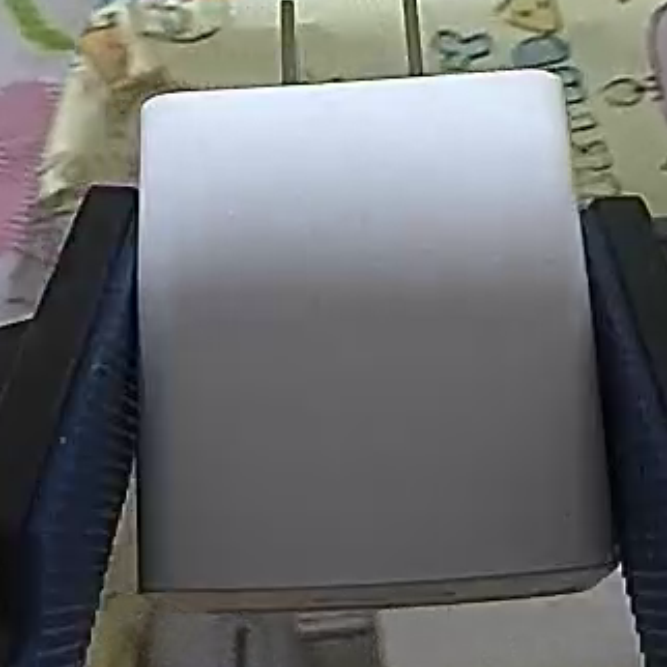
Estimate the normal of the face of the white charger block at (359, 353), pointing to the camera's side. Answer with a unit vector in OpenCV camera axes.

[-0.09, -0.26, -0.96]

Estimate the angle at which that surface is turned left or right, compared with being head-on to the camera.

4° left.

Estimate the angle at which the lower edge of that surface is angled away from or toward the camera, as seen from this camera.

14° toward.

